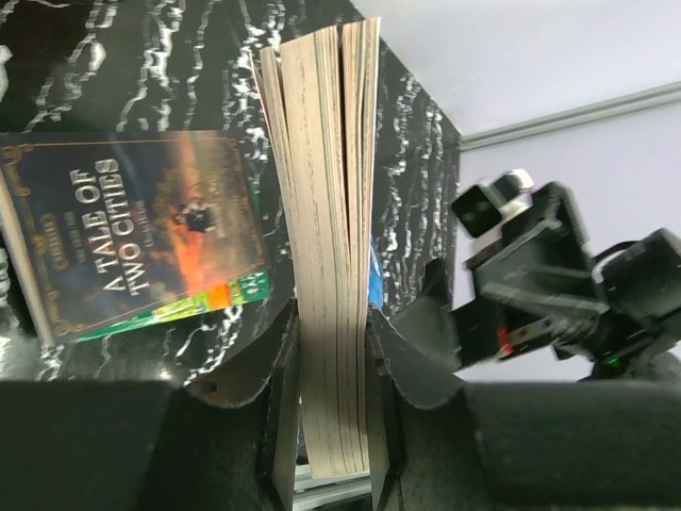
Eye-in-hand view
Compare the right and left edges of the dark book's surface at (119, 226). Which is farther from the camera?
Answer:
the right edge
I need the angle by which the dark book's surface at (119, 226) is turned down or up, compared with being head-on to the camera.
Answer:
5° up
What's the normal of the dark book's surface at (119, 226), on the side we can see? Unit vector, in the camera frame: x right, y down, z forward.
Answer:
x=0.79, y=-0.03, z=-0.61
